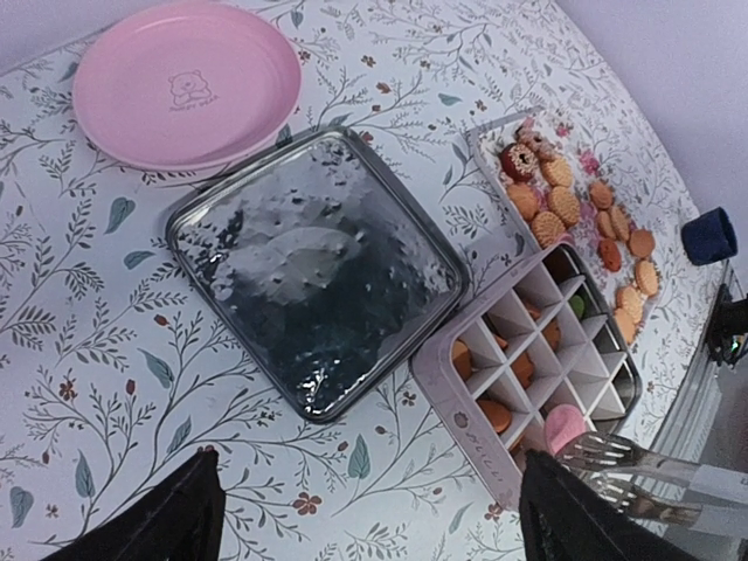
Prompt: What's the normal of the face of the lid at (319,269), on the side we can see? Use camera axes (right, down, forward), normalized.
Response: [0.37, -0.27, -0.89]

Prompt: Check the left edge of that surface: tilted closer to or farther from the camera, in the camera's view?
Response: closer

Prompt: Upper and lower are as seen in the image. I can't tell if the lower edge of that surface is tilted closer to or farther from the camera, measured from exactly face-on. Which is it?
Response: closer

